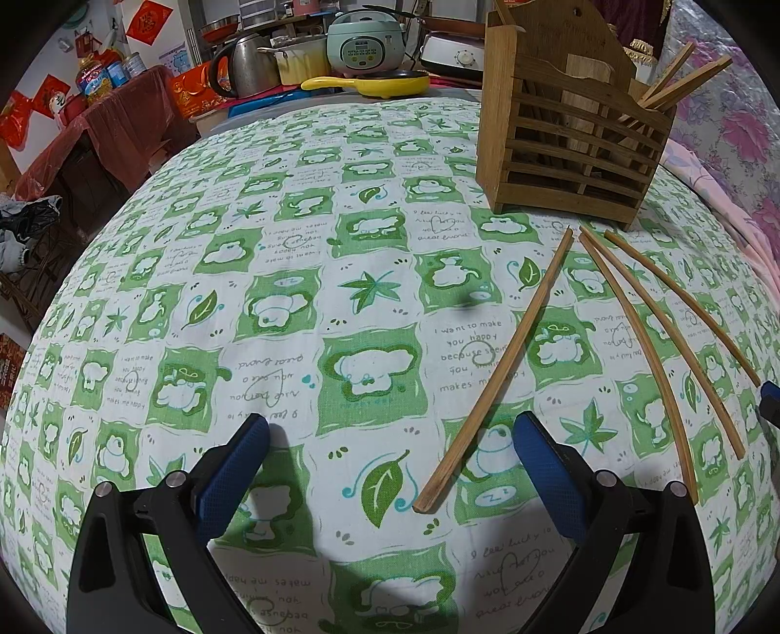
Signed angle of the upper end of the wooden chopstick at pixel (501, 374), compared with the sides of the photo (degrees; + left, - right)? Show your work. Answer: Ends: upper (568, 227); lower (413, 510)
Result: -29
